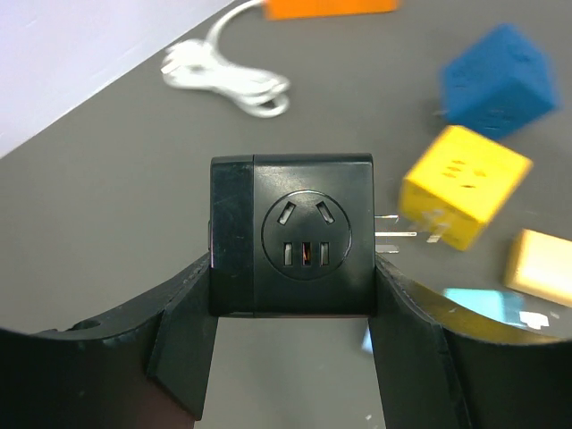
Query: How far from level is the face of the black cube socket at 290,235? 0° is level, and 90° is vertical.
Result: 24°
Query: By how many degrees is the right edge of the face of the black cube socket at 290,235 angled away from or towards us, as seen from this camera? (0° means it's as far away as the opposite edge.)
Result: towards by 3°
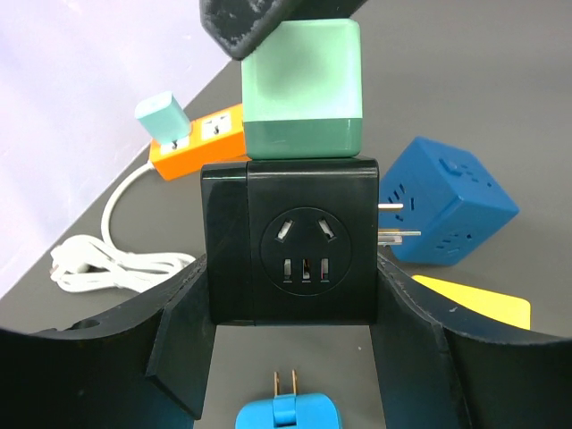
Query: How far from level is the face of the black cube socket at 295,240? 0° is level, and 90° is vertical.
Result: 45°
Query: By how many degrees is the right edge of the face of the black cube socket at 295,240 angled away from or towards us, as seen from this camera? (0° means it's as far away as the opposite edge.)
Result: towards by 1°
